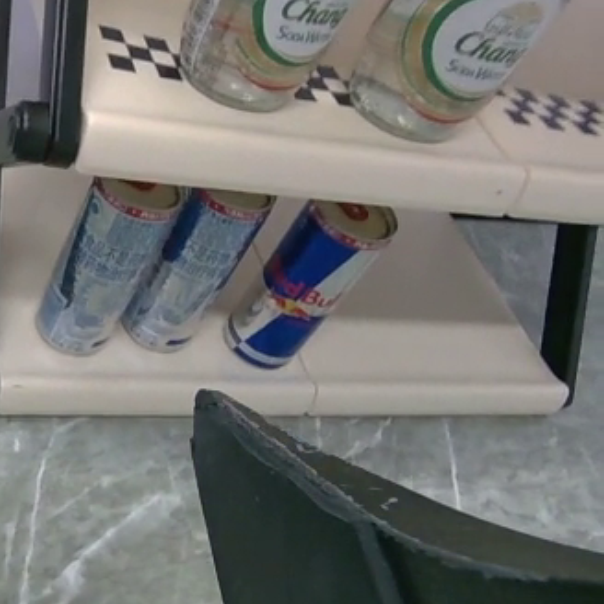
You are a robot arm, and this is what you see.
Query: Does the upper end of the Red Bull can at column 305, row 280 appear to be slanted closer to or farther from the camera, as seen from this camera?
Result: Closer
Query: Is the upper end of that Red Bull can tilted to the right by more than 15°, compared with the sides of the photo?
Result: Yes
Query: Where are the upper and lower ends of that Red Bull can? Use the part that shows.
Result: column 367, row 195 and column 247, row 360
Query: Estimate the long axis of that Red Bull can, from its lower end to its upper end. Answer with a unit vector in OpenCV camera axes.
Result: x=0.46, y=-0.65, z=-0.60
